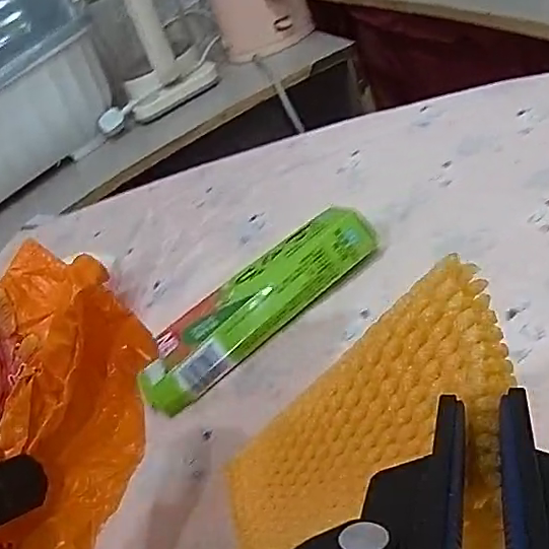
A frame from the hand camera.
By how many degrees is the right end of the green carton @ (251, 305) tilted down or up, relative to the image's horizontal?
up by 39°

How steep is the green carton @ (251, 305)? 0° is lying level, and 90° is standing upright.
3°

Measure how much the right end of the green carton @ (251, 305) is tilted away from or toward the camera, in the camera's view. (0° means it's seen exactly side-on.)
away from the camera by 2°

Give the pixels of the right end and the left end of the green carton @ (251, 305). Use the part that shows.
(365, 216) and (141, 397)

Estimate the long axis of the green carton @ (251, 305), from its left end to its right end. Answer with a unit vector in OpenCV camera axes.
[0.79, -0.61, 0.09]

